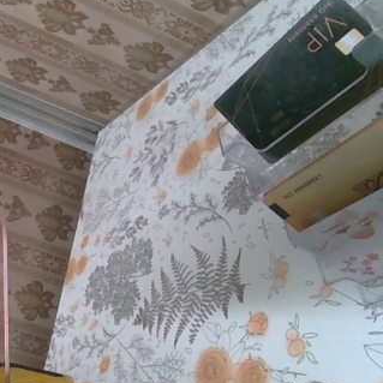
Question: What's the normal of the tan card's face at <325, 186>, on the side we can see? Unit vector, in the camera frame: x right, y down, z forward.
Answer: (-0.36, 0.47, -0.81)

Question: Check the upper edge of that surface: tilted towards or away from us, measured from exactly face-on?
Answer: Towards.

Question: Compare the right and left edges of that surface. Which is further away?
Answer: Left.

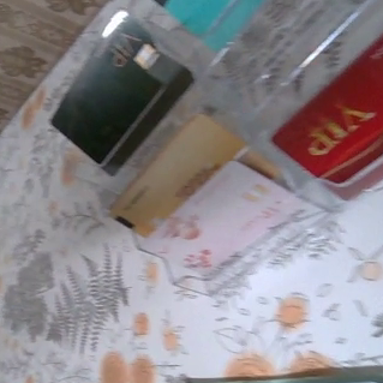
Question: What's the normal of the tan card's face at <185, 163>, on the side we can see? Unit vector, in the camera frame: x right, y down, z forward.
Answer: (-0.11, 0.56, -0.82)

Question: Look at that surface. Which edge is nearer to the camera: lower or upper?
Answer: Upper.

